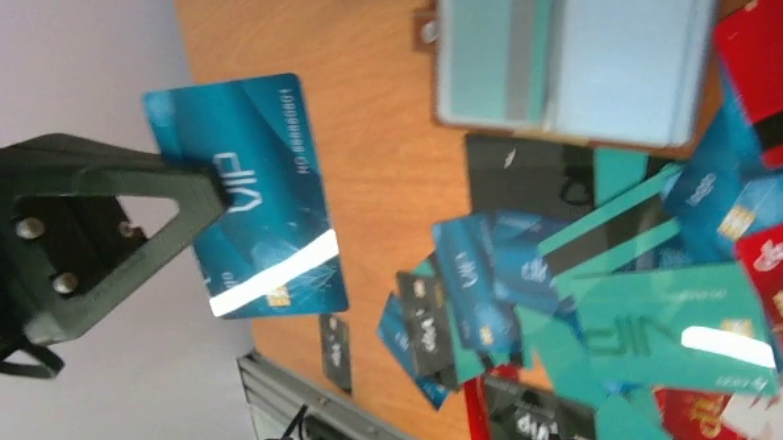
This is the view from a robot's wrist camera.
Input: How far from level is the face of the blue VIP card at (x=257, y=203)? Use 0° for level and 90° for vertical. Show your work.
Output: Normal (right, down, forward): (-0.15, 0.33, -0.93)
Up: (-0.80, 0.22, -0.55)
Result: 45 degrees
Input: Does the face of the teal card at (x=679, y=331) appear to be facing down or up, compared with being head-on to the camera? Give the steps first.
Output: Normal (right, down, forward): (-0.83, 0.22, -0.52)
Result: Down
